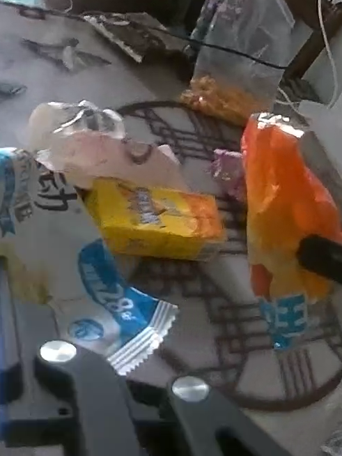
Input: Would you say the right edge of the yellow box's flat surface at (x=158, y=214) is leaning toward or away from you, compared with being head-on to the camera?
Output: away from me
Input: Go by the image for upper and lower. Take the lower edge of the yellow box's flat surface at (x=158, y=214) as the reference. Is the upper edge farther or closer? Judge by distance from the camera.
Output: farther
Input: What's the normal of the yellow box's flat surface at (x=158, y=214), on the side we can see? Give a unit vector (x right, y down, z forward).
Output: [0.48, -0.57, -0.67]
